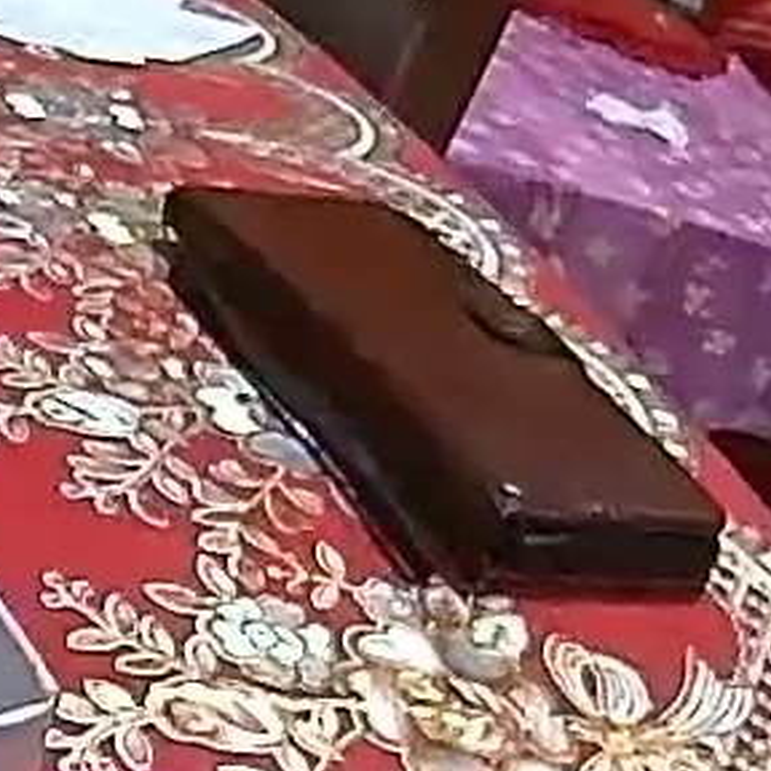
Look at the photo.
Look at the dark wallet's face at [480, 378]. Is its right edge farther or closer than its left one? farther
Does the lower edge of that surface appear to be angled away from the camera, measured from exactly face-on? nope
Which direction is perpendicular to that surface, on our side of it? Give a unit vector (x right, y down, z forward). [0.29, -0.87, -0.41]
